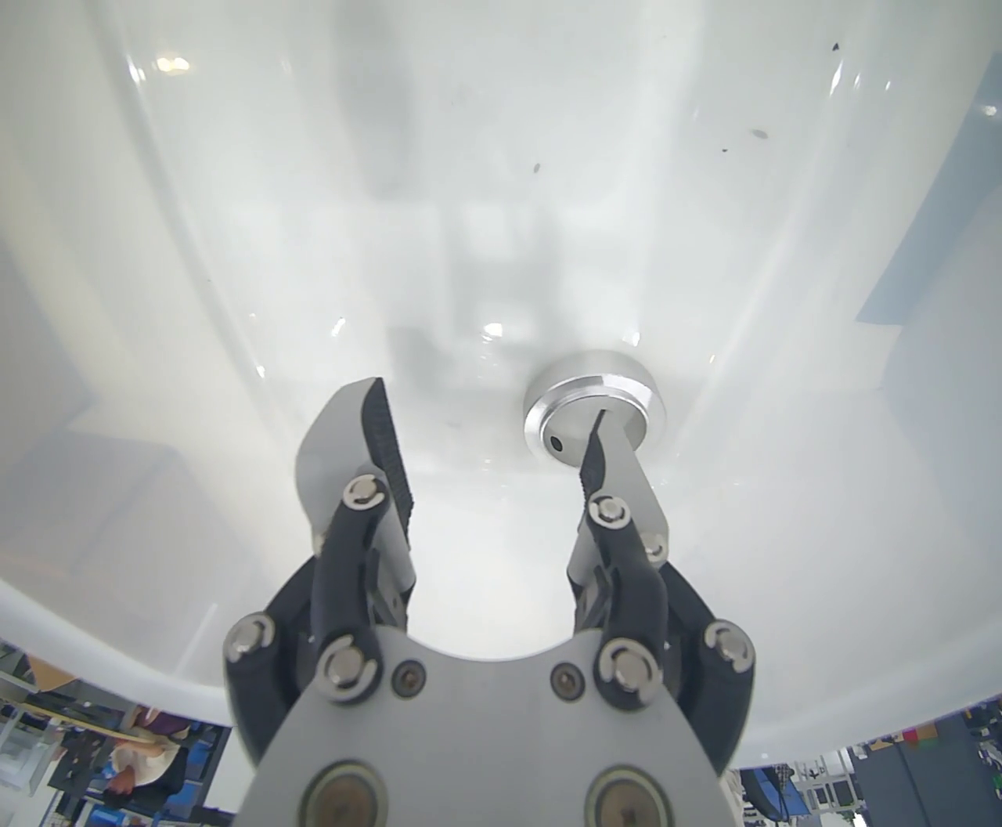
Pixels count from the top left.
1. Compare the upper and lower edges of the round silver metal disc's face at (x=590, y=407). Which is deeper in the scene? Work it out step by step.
Normal (right, down, forward): x=-0.11, y=0.67, z=-0.73
Result: lower
